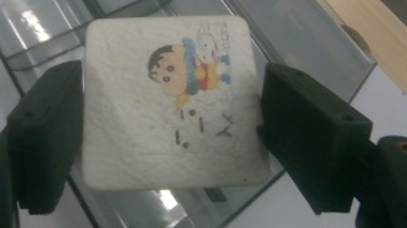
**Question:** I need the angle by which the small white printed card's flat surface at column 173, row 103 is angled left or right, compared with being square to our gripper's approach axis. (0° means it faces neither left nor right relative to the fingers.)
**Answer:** 1 degree left

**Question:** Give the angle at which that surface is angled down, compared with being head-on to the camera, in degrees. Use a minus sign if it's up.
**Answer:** -8

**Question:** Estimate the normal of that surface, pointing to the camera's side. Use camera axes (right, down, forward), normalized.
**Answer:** [0.18, -0.11, -0.98]

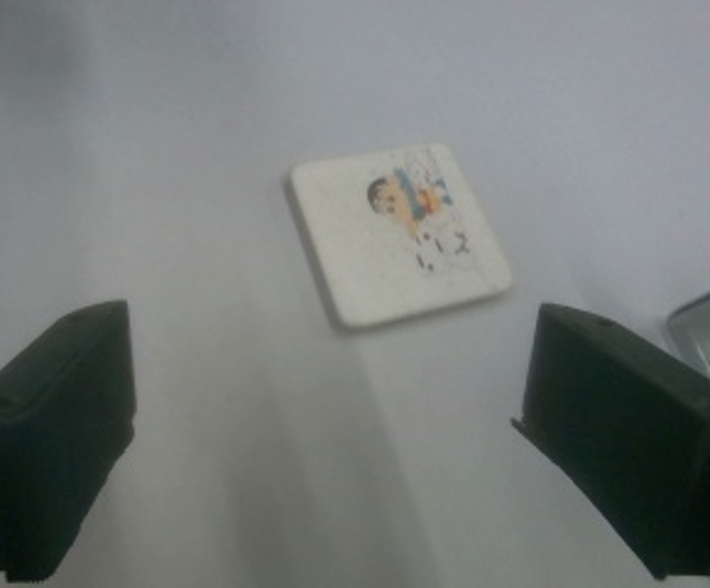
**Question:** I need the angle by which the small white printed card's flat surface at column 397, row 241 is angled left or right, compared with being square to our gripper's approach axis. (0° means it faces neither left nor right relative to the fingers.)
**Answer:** 9 degrees right

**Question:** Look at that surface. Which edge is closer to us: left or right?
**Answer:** the left edge

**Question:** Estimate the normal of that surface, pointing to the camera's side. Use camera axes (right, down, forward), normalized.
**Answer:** [0.25, -0.37, -0.89]

